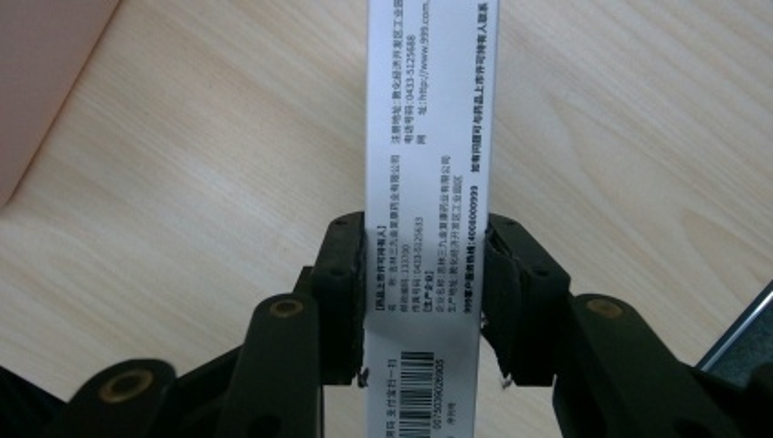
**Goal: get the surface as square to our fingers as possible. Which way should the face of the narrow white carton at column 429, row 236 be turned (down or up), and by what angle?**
turn it 9 deg down

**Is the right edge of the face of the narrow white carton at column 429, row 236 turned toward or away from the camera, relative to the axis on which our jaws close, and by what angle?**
1 deg toward the camera

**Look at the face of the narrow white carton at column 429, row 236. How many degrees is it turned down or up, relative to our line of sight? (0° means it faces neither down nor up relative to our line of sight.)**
11 deg down

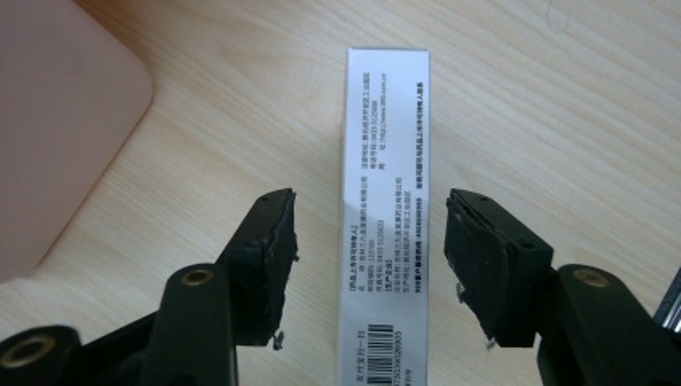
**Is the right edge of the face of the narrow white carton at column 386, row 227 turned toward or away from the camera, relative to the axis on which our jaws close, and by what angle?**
0 deg

